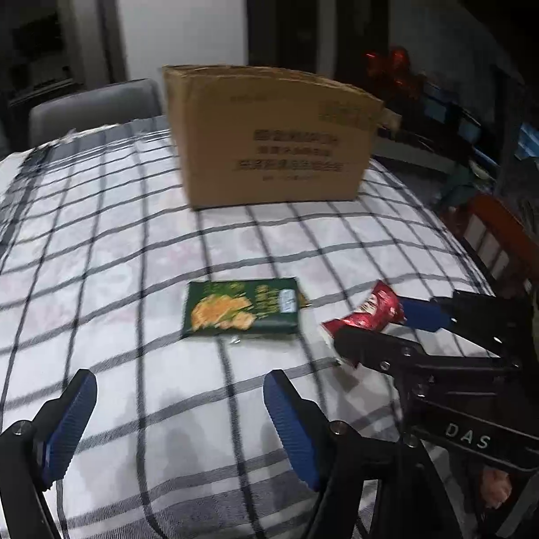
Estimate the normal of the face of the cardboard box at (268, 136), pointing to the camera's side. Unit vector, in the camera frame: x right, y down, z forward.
(0.34, 0.74, -0.58)
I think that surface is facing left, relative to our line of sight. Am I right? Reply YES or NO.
NO
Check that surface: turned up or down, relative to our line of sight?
Down
